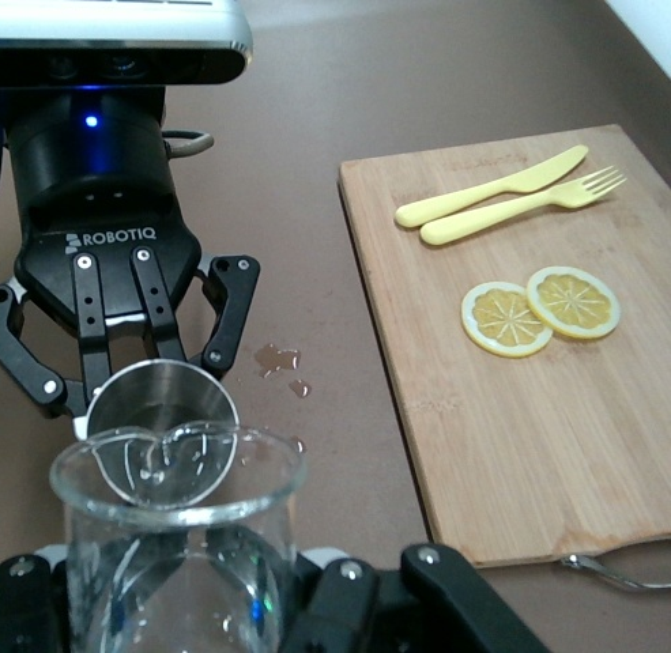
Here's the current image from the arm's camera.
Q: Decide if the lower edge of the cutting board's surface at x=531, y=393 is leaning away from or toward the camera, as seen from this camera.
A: Toward the camera.
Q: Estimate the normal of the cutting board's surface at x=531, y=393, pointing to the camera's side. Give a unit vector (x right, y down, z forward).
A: [0.03, -0.55, -0.83]
